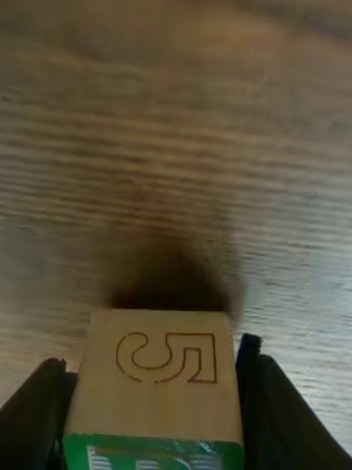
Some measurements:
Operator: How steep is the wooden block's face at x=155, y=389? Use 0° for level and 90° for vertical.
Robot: 78°.
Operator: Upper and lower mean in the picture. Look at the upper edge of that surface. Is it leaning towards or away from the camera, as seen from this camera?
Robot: Away.
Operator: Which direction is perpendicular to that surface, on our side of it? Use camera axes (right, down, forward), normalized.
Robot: (0.03, -0.78, -0.63)
